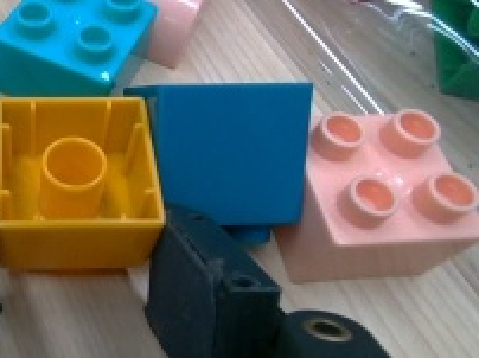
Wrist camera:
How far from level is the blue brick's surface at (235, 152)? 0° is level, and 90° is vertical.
46 degrees
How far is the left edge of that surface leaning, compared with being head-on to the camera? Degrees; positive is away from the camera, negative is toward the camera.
-22
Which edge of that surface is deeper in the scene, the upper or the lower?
lower
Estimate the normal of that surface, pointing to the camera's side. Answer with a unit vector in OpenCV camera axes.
x=0.37, y=0.23, z=-0.90
